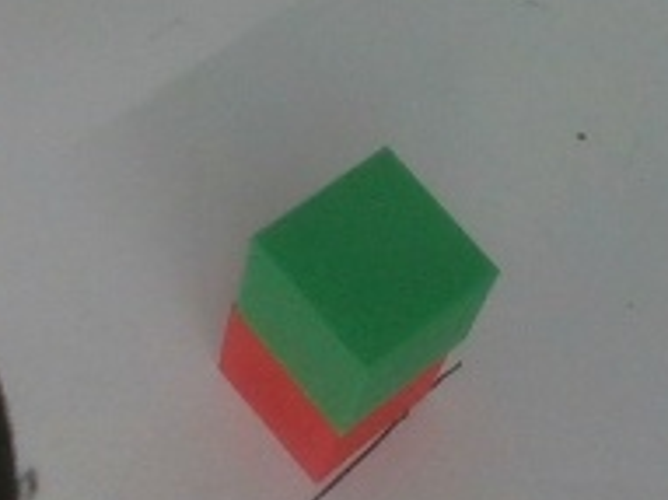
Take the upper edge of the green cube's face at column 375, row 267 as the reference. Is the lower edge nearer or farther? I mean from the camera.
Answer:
Nearer.
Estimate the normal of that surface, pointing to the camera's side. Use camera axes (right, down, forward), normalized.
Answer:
[0.09, -0.40, -0.91]
